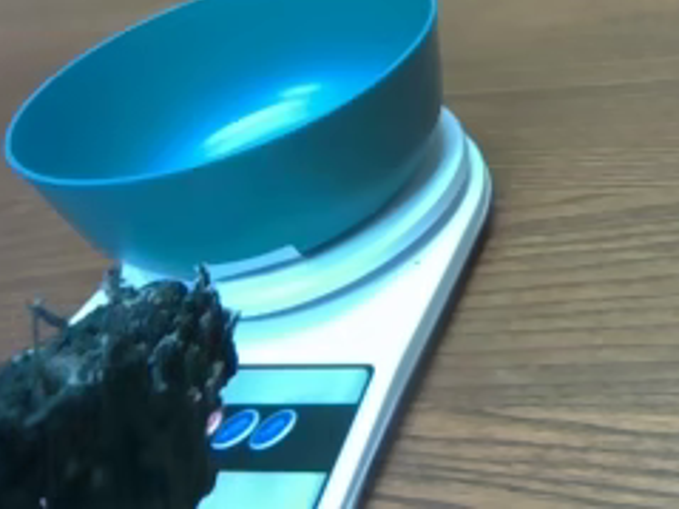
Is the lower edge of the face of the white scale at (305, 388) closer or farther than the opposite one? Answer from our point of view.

Closer.

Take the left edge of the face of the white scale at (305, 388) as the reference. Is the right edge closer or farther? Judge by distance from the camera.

Closer.

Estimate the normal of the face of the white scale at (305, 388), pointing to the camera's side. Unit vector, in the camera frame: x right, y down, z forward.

[-0.35, -0.69, -0.64]

